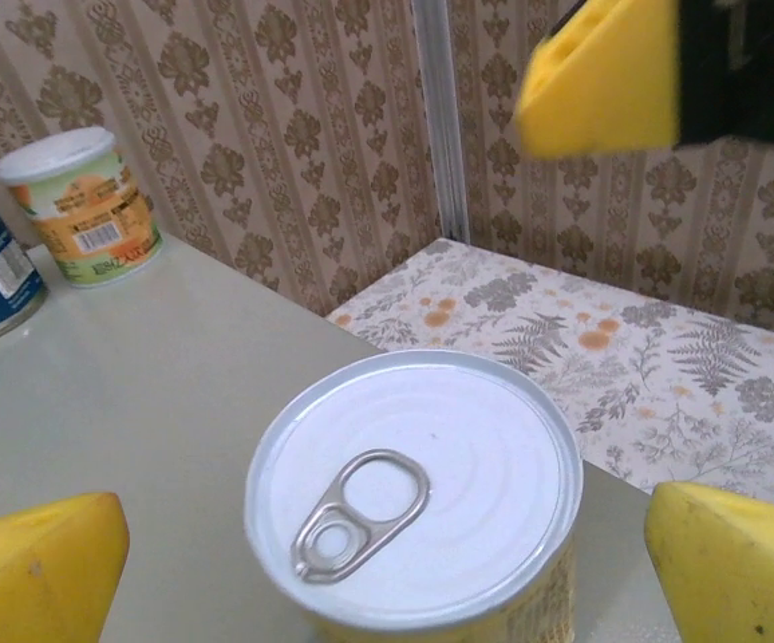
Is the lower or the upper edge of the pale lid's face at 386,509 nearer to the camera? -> The lower edge.
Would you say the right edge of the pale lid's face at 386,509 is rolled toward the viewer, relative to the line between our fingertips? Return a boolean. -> True
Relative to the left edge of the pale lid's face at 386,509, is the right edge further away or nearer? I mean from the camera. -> Nearer.
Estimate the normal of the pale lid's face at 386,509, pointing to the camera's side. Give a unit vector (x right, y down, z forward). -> [-0.17, -0.79, -0.60]
